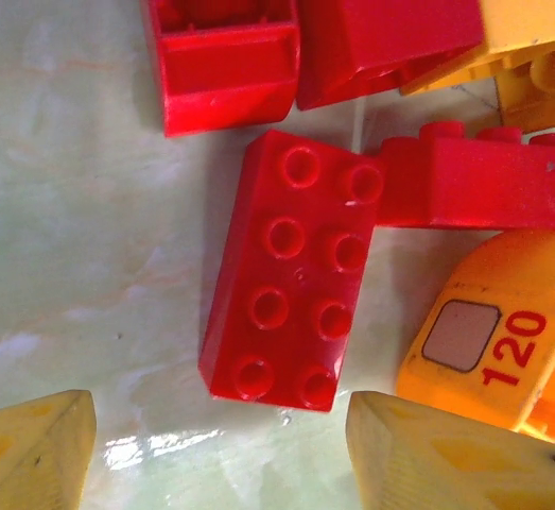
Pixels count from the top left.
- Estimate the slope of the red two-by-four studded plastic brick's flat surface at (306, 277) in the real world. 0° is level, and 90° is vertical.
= 3°
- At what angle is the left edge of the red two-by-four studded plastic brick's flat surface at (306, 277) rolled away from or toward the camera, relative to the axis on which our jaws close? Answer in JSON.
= {"direction": "toward", "degrees": 10}
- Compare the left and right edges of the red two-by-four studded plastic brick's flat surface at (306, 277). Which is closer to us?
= Left
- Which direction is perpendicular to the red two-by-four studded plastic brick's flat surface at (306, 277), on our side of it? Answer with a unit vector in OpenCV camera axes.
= x=0.30, y=0.05, z=-0.95
